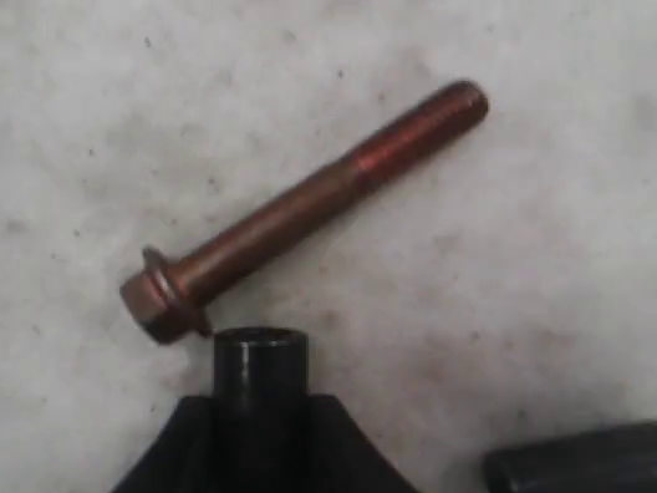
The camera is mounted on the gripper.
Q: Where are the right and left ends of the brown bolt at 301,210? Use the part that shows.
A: 481,90 and 136,320
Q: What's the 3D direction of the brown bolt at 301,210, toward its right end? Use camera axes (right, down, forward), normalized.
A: (0.82, -0.55, 0.17)
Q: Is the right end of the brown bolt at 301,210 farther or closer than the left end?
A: farther
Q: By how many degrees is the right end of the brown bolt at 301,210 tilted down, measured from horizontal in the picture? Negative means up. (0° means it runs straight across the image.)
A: -34
